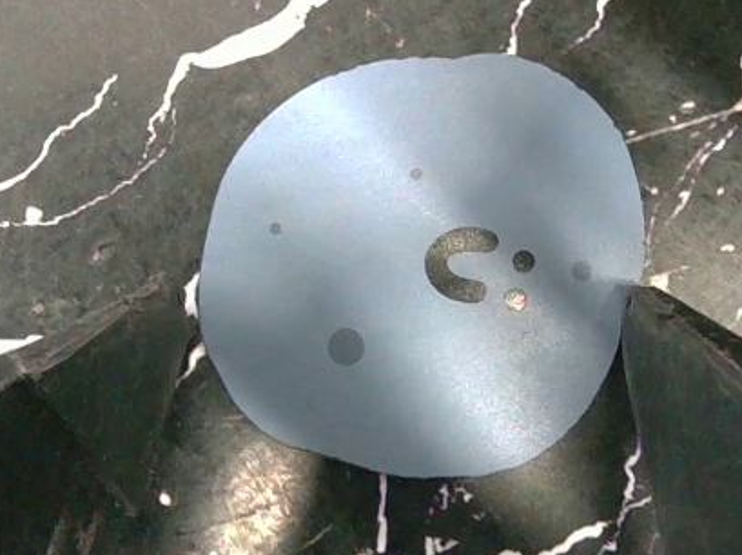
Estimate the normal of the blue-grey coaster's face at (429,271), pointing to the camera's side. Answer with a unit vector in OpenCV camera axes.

[-0.07, -0.05, -1.00]

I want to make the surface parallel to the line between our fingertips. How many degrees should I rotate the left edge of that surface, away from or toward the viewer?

0 degrees

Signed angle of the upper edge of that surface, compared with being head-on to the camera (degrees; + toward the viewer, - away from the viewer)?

-3

